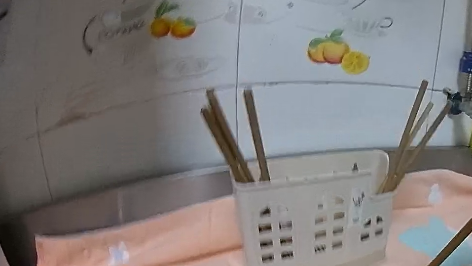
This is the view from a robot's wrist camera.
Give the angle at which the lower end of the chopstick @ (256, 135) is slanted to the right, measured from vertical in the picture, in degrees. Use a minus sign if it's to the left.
12
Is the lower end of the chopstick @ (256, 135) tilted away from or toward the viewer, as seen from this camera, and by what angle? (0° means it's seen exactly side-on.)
34 degrees away from the viewer
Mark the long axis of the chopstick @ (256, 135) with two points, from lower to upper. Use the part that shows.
(267, 181) and (247, 88)
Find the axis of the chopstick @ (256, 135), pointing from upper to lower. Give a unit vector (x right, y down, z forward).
(0.24, 0.81, 0.53)
